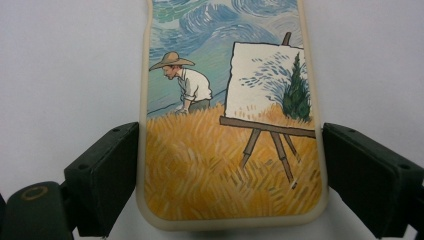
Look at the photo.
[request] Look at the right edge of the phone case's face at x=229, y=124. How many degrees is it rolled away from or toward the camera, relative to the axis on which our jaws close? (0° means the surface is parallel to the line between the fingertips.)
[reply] toward by 1 degree
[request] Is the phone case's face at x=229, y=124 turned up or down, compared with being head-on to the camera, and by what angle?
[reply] up by 11 degrees
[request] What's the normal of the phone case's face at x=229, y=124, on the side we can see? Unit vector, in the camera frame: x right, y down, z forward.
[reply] x=-0.01, y=-0.21, z=-0.98
